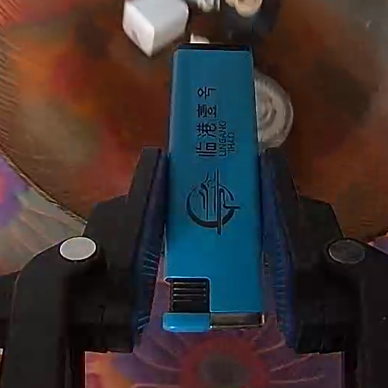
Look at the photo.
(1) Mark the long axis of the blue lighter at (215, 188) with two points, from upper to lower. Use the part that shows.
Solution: (213, 43) and (217, 332)
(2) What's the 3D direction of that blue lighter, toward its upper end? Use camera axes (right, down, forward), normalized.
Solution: [0.01, -0.95, 0.32]
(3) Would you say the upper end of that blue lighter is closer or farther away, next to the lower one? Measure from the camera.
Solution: Farther away.
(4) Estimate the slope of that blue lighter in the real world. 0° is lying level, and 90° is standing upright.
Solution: 1 degree.
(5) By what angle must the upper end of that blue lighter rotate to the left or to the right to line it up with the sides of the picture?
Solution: Turn it 1 degree right.
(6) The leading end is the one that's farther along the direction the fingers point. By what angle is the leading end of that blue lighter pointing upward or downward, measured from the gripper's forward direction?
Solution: 37 degrees up.
